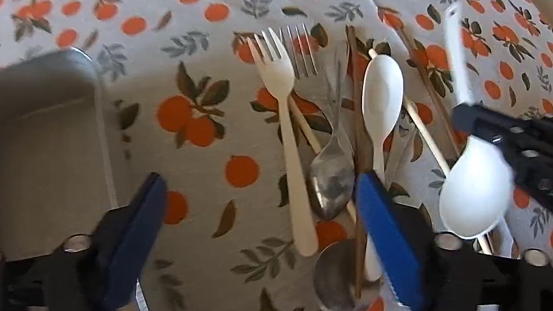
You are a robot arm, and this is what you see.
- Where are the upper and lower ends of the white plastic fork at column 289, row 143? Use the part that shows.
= column 267, row 29 and column 309, row 256
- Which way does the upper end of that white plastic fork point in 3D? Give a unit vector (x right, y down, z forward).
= x=-0.15, y=-0.93, z=0.33
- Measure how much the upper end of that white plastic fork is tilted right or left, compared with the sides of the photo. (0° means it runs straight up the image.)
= Left by 10°.
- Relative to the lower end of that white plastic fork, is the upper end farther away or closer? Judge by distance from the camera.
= Farther away.
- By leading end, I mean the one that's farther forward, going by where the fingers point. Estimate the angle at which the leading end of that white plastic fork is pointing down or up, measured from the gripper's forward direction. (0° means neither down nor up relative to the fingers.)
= Up by 44°.
